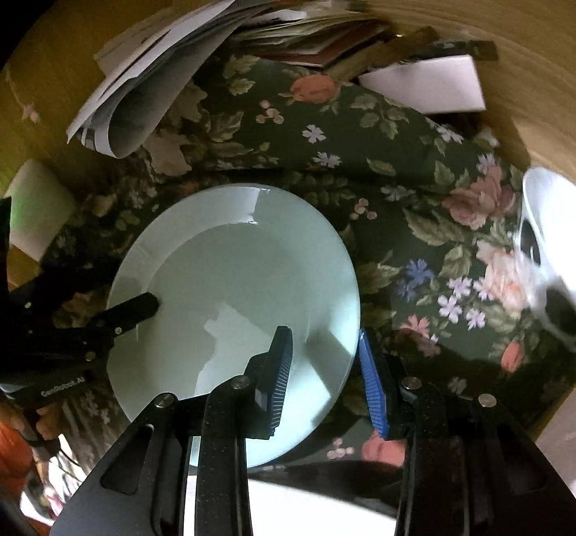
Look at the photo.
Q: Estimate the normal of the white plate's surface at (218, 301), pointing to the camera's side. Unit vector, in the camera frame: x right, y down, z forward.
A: [-0.26, -0.36, -0.90]
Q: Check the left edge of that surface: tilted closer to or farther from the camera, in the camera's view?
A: farther
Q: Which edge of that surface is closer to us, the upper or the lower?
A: lower
